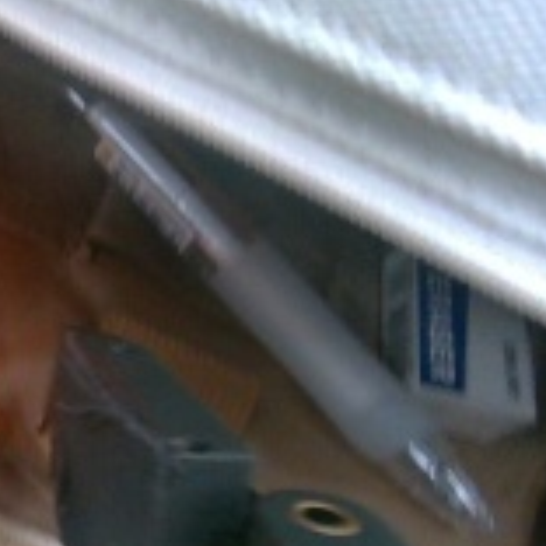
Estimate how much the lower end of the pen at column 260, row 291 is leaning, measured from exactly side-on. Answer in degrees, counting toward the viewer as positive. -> 5
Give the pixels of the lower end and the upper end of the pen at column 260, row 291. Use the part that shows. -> column 489, row 531 and column 69, row 91
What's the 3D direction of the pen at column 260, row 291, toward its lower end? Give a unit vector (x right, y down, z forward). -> (0.66, 0.75, -0.08)
